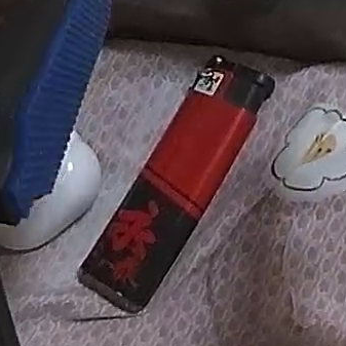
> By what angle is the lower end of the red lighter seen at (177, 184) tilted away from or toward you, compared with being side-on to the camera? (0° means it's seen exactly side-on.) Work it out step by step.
Ends: lower (104, 298); upper (247, 64)
Axis, upper to lower (right, down, forward): x=-0.50, y=0.86, z=-0.07
Result: toward by 4 degrees
